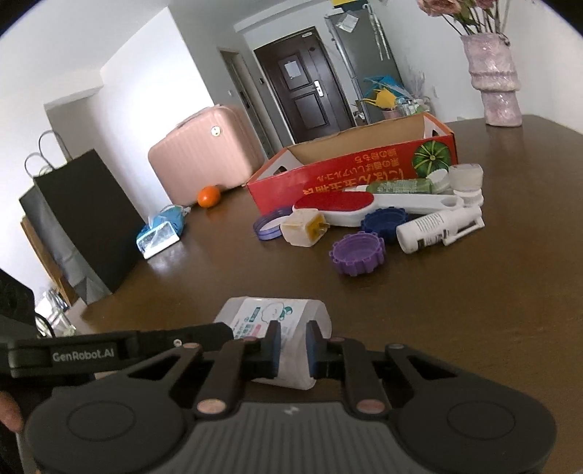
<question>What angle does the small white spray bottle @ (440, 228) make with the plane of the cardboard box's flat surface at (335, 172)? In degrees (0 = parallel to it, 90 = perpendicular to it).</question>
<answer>21°.</answer>
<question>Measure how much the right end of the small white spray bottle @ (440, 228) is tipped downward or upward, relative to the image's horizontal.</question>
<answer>Upward by 15°.</answer>
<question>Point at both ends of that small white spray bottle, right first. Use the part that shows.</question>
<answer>(483, 217) and (397, 239)</answer>
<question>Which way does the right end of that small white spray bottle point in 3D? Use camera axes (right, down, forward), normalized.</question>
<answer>[0.96, -0.26, -0.06]</answer>
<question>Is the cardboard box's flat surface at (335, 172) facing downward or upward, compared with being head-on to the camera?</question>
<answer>Downward.</answer>
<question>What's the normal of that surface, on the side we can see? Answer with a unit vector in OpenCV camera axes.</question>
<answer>[-0.26, 0.57, -0.78]</answer>
